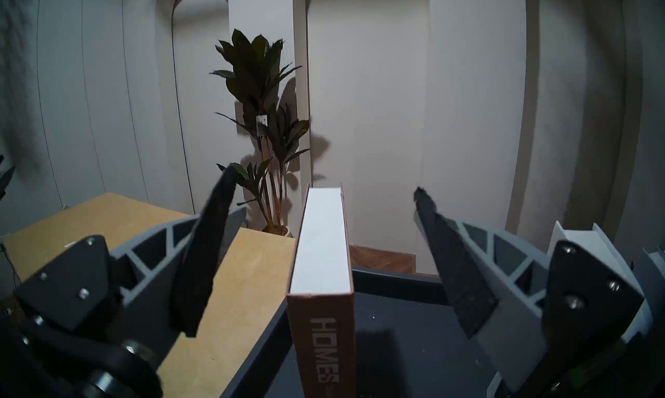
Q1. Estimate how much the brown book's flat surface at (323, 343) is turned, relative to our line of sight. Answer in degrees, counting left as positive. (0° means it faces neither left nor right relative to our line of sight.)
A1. -2

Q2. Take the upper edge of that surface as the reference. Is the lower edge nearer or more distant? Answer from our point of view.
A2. more distant

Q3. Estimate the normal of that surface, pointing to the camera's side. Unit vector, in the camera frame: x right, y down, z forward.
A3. x=0.05, y=0.44, z=-0.90

